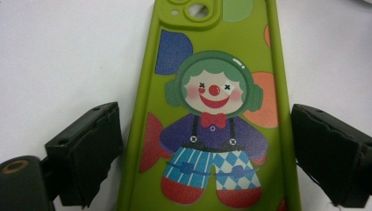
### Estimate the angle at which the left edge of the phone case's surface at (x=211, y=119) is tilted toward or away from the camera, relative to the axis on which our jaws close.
0 deg

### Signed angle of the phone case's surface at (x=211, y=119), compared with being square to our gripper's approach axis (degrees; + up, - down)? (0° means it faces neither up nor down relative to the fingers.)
39

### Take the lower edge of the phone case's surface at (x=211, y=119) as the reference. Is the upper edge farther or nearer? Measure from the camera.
farther

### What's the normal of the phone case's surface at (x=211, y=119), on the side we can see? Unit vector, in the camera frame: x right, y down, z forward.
[-0.01, -0.35, -0.94]

